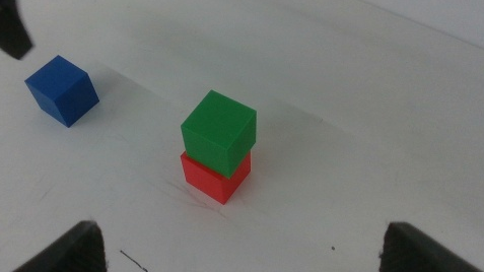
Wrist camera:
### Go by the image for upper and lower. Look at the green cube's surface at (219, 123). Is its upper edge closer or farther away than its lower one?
farther away

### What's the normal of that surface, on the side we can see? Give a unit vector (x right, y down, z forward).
(-0.01, -0.52, -0.85)

